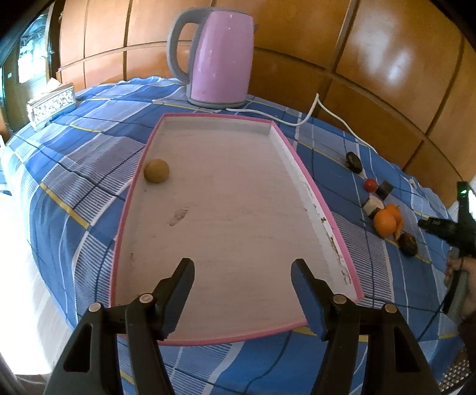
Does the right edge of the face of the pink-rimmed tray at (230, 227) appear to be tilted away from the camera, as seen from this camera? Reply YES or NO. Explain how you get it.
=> Normal (right, down, forward): x=0.17, y=-0.67, z=-0.72
Result: YES
